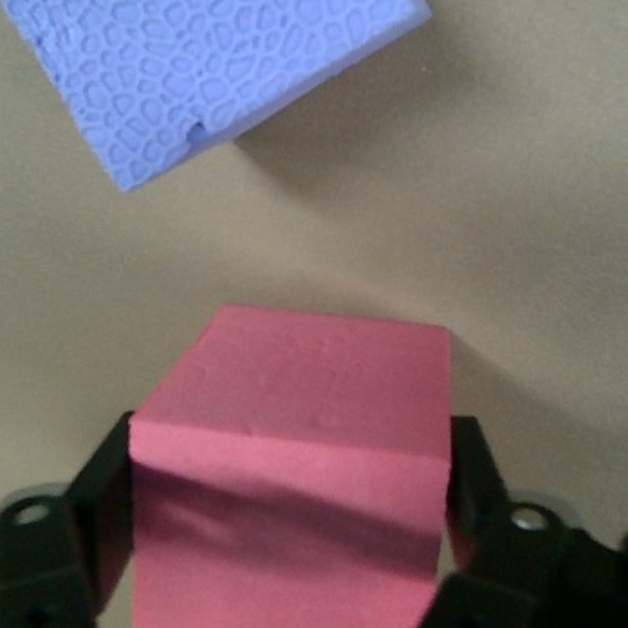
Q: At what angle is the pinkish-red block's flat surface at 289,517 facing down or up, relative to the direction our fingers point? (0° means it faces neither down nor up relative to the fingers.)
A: down by 8°
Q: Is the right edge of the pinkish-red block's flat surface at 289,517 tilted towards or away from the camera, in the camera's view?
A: towards the camera
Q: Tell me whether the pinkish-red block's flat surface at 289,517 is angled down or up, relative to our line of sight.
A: down
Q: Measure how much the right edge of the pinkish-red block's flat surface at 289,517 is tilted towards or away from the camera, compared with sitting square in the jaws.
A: towards the camera by 5°
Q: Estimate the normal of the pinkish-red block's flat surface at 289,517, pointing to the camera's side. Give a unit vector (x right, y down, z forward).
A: x=-0.13, y=0.37, z=-0.92
